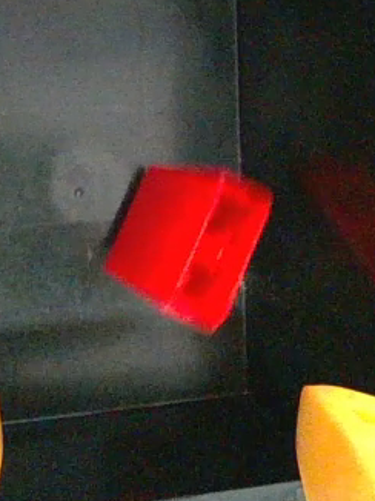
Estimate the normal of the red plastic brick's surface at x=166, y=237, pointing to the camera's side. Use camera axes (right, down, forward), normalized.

x=-0.77, y=-0.32, z=-0.55

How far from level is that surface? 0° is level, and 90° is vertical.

74 degrees

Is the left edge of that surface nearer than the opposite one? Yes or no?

no

